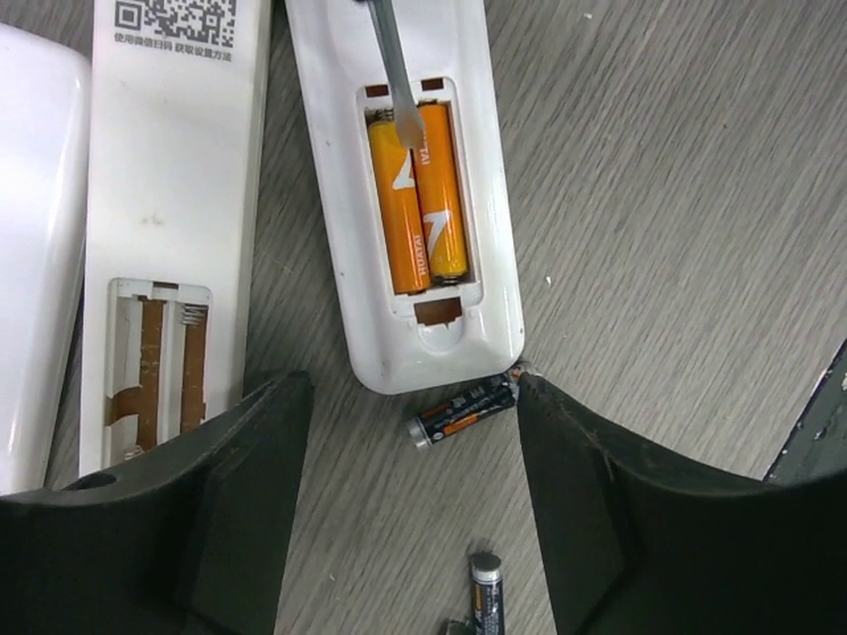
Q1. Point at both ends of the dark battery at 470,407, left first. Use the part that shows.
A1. 411,437 and 529,376

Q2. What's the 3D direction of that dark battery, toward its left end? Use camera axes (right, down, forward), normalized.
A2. [-0.89, 0.45, -0.04]

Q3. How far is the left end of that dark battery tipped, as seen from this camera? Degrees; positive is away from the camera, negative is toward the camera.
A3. -3

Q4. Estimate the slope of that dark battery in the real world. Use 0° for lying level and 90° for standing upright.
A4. 1 degree

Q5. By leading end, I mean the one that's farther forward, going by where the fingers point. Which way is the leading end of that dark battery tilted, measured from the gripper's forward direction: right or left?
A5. right

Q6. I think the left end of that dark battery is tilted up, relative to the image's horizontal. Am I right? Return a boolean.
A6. false

